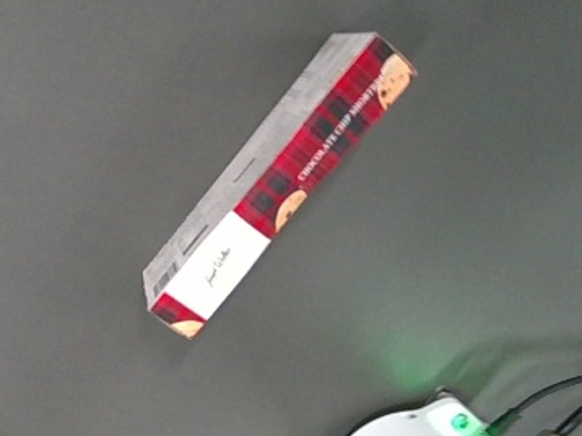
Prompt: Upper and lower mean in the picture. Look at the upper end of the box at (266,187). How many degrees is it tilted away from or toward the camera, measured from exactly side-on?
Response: Away by 2 degrees

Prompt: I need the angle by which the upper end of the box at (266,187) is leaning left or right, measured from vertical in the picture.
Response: Right by 39 degrees

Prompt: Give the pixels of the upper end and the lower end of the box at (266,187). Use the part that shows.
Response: (384,41) and (160,318)

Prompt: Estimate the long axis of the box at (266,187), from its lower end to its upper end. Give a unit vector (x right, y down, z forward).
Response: [0.63, -0.78, 0.01]

